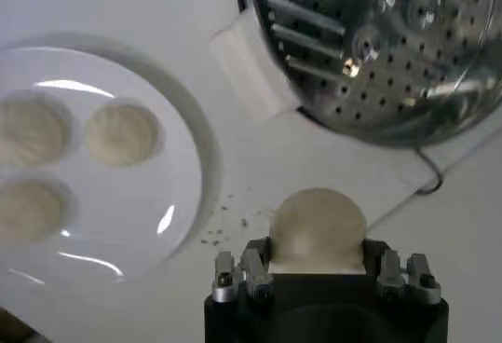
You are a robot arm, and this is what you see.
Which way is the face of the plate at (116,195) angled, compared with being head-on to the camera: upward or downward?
Downward
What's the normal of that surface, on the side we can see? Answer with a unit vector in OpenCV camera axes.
(0.03, 0.30, -0.95)
